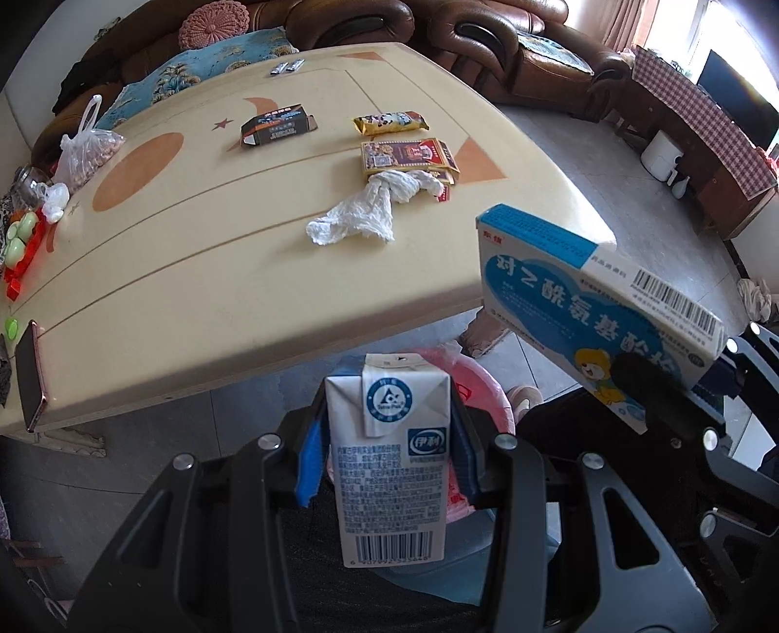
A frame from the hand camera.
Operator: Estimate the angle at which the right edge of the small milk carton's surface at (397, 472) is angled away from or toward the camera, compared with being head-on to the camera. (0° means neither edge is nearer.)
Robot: Away from the camera by 6°.
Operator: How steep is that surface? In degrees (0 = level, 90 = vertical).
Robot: 22°.
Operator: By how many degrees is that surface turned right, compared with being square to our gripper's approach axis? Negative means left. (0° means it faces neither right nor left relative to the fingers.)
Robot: 4
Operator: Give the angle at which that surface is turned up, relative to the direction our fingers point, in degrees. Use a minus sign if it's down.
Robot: 18
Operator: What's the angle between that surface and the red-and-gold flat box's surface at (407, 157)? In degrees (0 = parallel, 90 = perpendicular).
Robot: 22°.
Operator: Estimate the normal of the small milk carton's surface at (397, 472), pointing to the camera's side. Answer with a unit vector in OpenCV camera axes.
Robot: (0.07, -0.03, -1.00)
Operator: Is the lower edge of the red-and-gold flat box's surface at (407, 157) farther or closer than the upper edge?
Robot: Closer.
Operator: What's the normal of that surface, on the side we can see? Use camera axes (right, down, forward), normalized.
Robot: (0.00, -0.40, -0.92)
